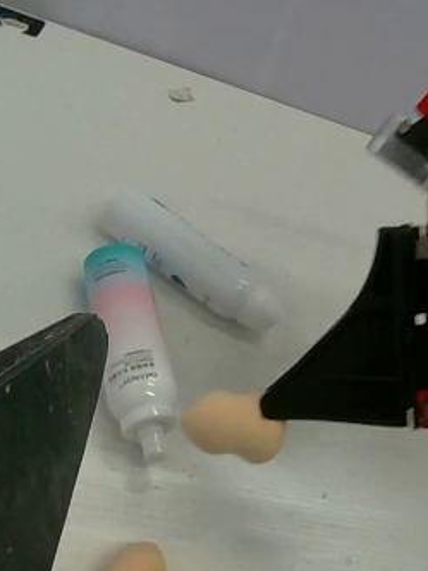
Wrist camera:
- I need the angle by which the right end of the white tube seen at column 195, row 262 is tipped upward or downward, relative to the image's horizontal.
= Down by 38°.
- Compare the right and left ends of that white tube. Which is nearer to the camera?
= Right.
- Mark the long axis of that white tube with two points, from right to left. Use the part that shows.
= column 274, row 323 and column 114, row 200
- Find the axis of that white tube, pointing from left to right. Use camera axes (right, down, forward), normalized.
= [0.78, 0.61, -0.17]
